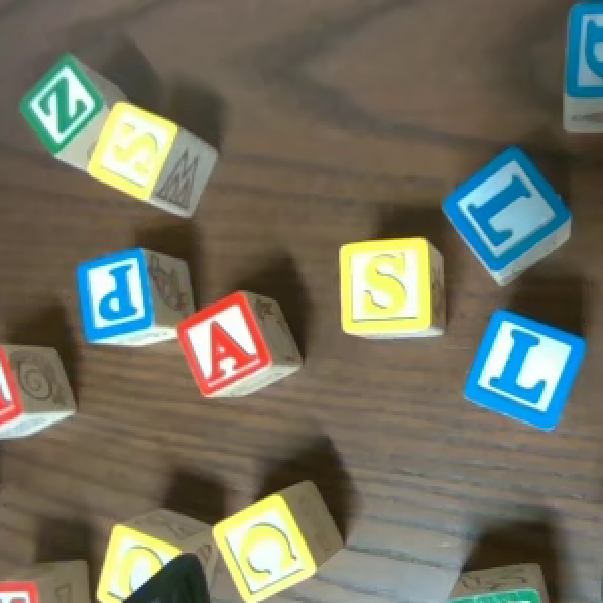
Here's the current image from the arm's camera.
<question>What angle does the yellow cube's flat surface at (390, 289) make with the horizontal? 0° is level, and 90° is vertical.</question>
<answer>1°</answer>
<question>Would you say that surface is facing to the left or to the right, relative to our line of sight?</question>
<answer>to the left</answer>
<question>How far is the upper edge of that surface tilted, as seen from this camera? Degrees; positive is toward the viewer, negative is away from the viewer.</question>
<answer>-8</answer>
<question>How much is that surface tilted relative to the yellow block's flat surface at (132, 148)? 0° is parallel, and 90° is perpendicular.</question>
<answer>1°</answer>
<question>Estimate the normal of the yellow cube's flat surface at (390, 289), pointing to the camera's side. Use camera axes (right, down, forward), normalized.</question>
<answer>x=-0.38, y=-0.11, z=-0.92</answer>
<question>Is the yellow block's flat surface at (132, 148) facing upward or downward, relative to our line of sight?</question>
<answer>upward</answer>
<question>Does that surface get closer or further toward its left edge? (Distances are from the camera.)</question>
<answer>further</answer>
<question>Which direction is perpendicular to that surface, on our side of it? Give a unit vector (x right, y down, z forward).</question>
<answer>x=-0.36, y=-0.09, z=-0.93</answer>
